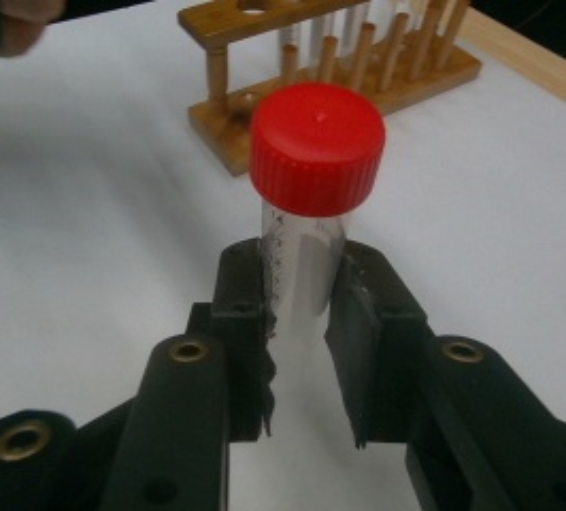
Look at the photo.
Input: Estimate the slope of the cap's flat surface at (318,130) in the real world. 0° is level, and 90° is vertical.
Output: 4°
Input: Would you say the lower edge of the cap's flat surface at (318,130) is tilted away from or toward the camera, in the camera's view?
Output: Toward
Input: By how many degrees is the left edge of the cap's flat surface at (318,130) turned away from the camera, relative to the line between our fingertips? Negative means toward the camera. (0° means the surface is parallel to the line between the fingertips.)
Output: 1
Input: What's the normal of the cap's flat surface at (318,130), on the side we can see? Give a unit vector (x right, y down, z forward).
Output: x=0.05, y=-0.54, z=-0.84
